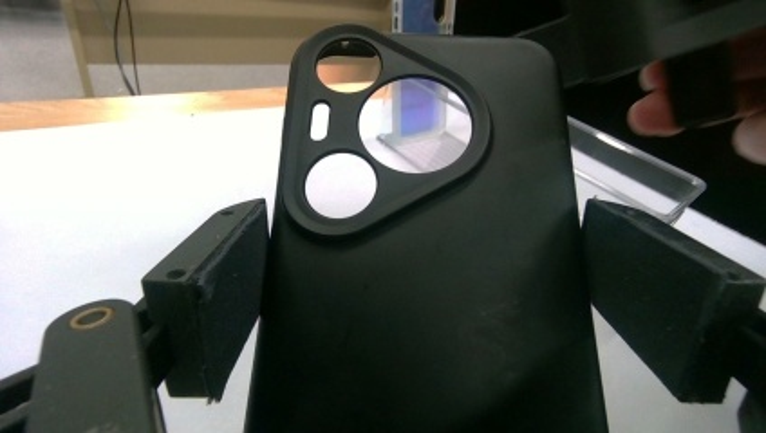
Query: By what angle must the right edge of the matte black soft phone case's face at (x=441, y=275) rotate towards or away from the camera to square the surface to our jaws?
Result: 0 degrees
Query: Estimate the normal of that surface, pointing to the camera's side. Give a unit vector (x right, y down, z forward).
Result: x=0.00, y=-0.24, z=-0.97
